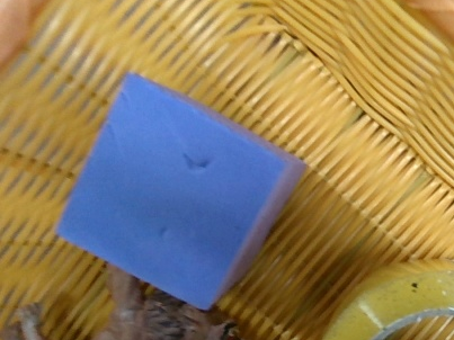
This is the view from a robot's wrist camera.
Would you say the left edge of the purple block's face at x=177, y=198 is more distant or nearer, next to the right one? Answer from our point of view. More distant.
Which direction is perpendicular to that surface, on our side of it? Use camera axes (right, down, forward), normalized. (-0.21, 0.00, -0.98)
